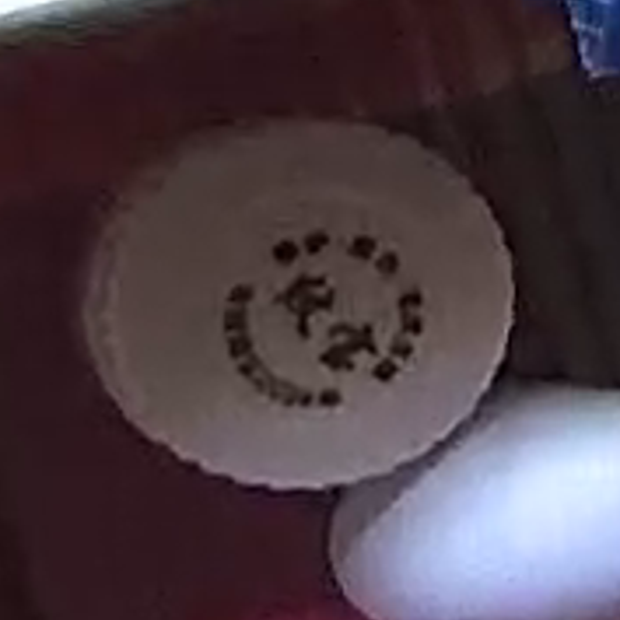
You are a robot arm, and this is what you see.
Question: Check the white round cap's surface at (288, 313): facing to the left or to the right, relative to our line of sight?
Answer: to the right

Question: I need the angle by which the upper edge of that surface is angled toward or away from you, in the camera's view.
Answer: 5° toward me

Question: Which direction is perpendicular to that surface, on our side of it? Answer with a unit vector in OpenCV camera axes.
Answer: [0.24, 0.08, -0.97]

